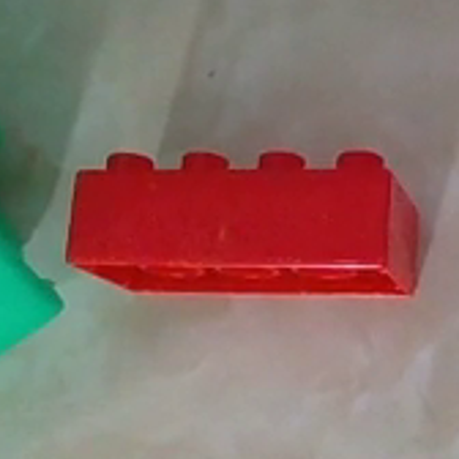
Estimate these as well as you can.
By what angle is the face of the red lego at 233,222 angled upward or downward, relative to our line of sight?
16 degrees up.
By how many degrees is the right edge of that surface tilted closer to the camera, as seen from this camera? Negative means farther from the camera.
18
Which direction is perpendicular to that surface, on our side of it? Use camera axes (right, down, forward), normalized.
x=-0.30, y=-0.25, z=-0.92
